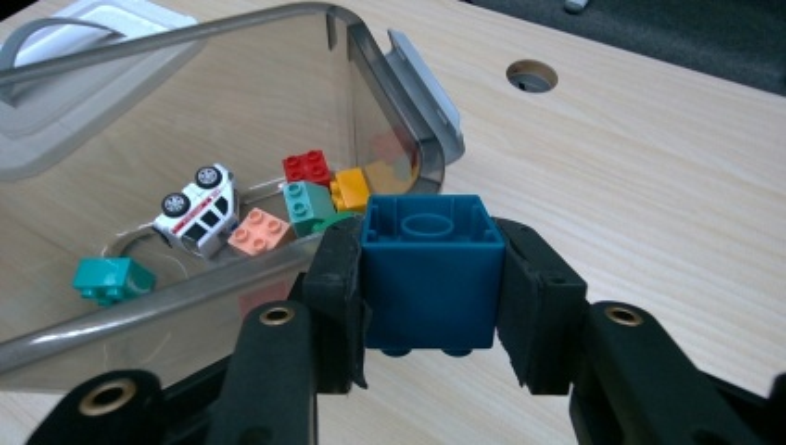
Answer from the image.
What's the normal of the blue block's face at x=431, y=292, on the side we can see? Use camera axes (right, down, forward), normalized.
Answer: [-0.06, 0.30, -0.95]
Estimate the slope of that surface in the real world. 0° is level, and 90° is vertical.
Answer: 49°
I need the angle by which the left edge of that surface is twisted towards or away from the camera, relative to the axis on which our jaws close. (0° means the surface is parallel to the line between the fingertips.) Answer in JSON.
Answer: {"direction": "away", "degrees": 4}
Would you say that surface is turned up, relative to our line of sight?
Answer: no
